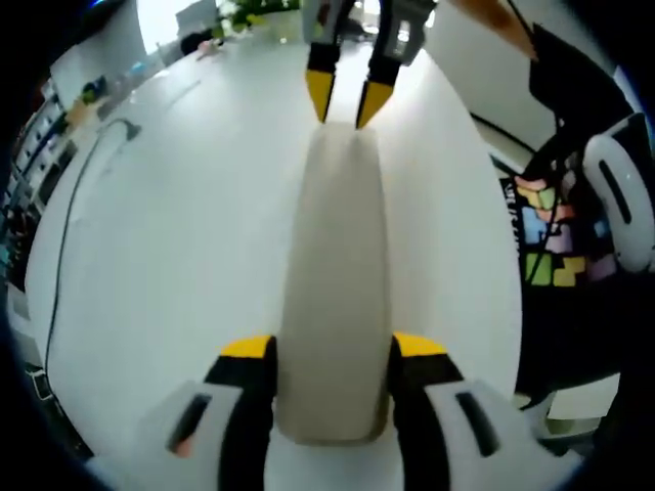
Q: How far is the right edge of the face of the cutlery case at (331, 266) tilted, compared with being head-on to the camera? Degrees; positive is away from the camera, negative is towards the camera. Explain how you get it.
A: Normal (right, down, forward): (0.07, -0.45, -0.89)
Result: 5
